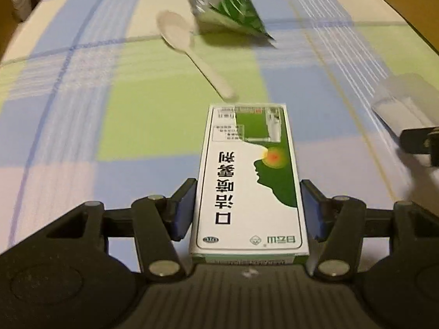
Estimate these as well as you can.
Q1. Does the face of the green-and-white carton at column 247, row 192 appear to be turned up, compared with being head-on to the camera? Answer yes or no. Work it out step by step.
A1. Normal (right, down, forward): x=-0.07, y=-0.56, z=-0.82
Result: Yes.

